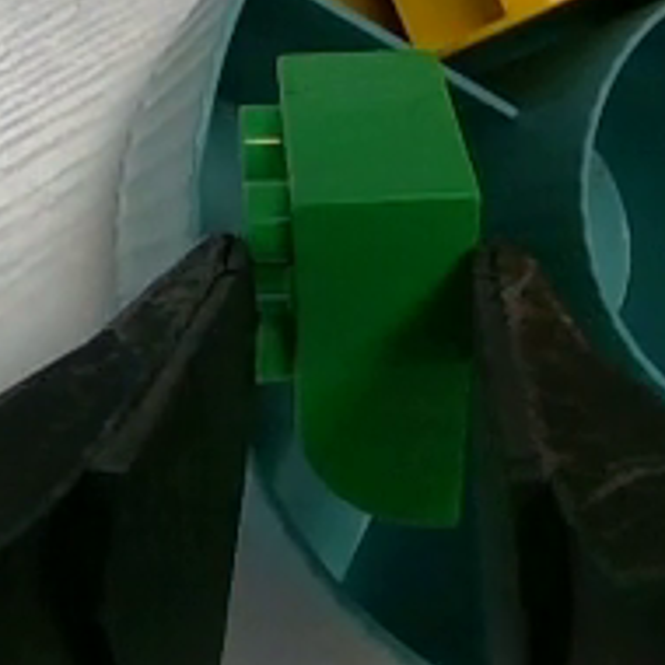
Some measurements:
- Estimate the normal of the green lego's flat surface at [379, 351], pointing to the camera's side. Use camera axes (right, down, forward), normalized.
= [0.00, 0.61, -0.79]
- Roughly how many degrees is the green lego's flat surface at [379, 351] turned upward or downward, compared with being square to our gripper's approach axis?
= Up by 22°.
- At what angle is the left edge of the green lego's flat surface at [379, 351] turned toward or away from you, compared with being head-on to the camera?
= Toward by 2°.
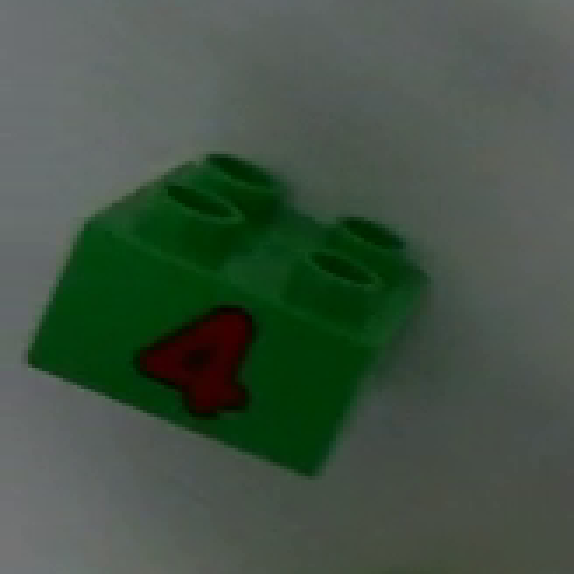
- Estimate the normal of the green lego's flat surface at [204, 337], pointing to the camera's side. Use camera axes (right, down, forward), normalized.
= [-0.24, 0.26, -0.94]
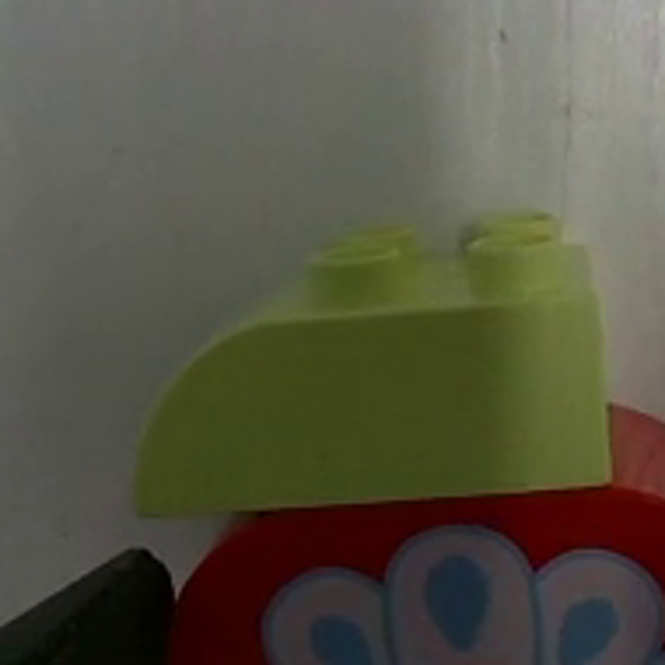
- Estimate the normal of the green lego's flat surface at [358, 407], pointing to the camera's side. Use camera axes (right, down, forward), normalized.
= [-0.22, 0.11, -0.97]
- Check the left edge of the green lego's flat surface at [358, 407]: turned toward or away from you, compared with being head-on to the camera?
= Away.
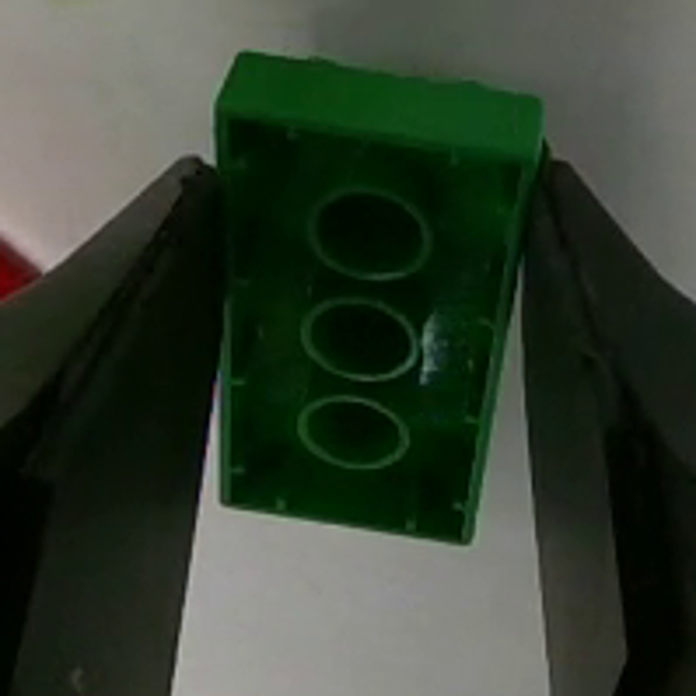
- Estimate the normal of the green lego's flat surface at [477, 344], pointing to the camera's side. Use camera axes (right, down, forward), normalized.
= [-0.18, 0.67, -0.72]
